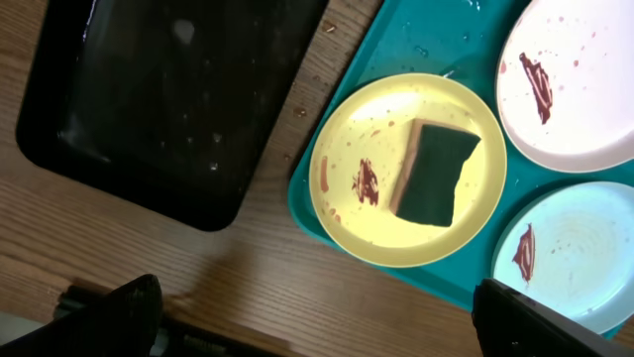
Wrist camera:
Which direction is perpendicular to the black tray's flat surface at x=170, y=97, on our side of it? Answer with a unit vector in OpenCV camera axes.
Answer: [0.06, 0.25, -0.97]
